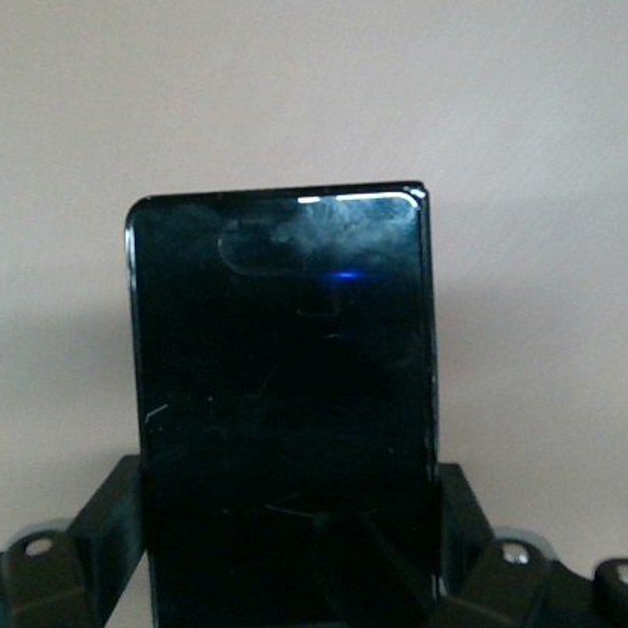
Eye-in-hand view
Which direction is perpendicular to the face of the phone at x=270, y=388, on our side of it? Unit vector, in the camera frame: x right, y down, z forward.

x=-0.06, y=0.12, z=-0.99

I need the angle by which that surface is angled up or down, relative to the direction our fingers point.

up by 4°

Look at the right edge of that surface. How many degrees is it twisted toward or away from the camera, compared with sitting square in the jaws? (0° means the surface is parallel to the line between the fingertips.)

toward by 2°

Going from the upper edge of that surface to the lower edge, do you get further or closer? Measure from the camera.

further

